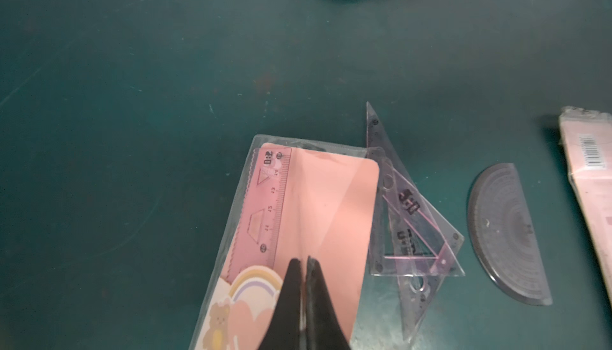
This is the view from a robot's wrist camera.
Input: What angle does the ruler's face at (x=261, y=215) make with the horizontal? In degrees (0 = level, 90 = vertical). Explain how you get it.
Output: Normal (right, down, forward): x=-0.36, y=-0.35, z=-0.87
Up: x=0.17, y=-0.16, z=-0.97
Result: 33°.
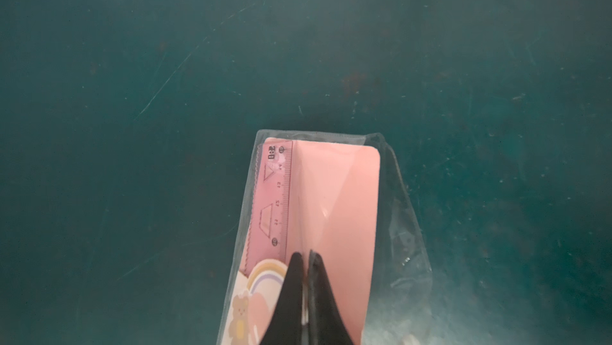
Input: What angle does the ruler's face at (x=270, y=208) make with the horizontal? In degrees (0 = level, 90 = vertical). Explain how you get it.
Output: Normal (right, down, forward): x=-0.27, y=-0.23, z=-0.93
Up: x=-0.10, y=-0.13, z=-0.99
Result: 12°.
